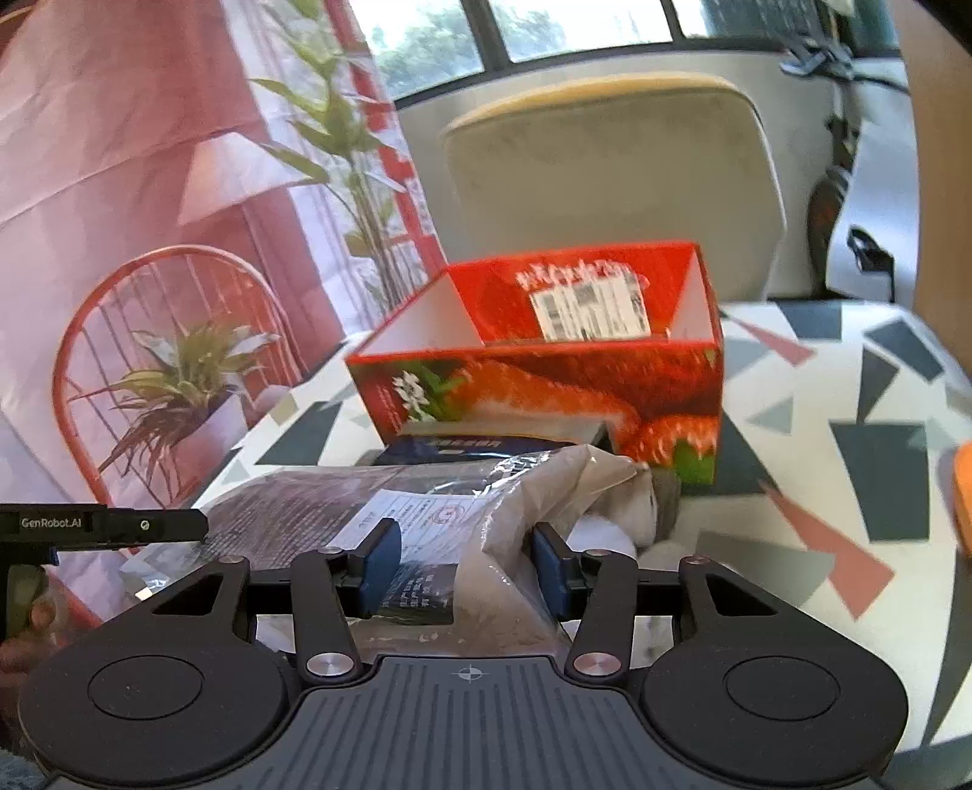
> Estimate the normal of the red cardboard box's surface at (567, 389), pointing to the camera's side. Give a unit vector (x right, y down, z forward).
x=-0.34, y=0.58, z=-0.74
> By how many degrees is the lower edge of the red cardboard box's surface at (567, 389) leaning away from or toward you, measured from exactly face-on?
Away from me by 35°.
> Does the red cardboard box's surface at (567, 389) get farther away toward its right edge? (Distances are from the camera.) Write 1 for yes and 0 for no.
0
